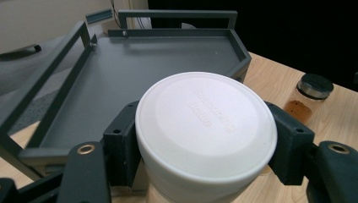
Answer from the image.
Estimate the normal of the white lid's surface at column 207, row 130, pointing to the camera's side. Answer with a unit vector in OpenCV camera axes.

[0.06, -0.69, -0.72]

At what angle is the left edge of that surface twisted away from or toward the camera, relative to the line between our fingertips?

toward by 3°

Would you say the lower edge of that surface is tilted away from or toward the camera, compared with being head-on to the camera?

toward

